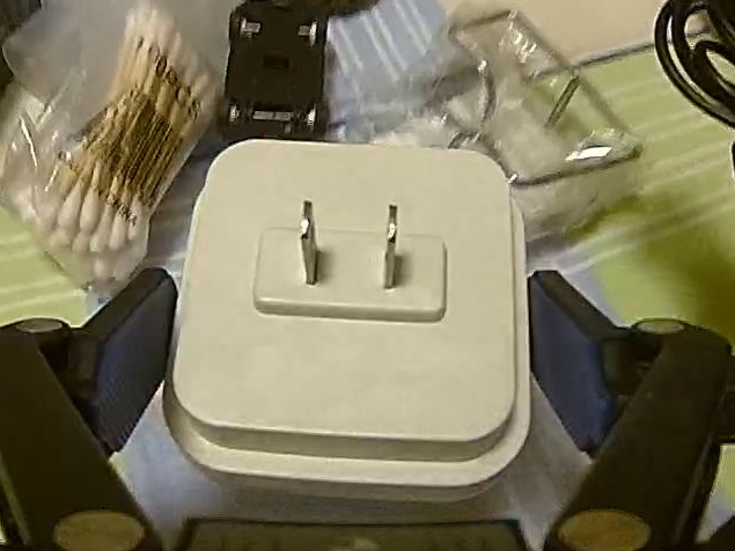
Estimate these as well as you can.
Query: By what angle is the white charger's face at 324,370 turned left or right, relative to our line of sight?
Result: left by 3°
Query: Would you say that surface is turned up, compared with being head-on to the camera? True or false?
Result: true
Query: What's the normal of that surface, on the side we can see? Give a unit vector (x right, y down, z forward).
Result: (-0.01, -0.43, -0.90)
